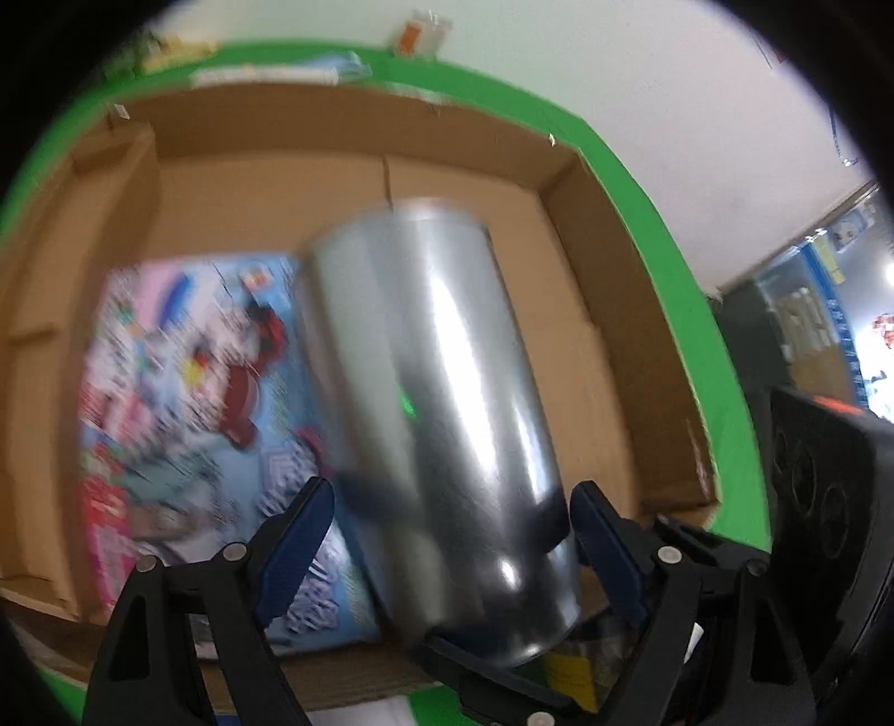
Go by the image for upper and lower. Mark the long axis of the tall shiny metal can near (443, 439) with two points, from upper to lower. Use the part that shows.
(384, 207) and (509, 665)
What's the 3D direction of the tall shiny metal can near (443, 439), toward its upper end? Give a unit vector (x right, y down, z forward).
x=-0.26, y=-0.95, z=0.17
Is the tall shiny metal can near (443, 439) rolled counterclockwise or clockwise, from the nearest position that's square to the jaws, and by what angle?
17 deg counterclockwise
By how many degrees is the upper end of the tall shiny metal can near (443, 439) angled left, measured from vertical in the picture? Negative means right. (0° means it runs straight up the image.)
15
